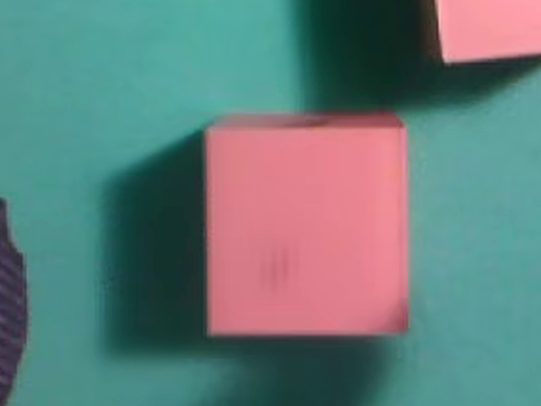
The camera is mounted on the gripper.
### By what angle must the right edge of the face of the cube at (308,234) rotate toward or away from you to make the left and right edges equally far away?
Turn it away from me by 3°.

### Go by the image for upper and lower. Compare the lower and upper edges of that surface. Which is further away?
The lower edge.

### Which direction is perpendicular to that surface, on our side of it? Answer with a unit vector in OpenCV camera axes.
(-0.08, 0.24, -0.97)

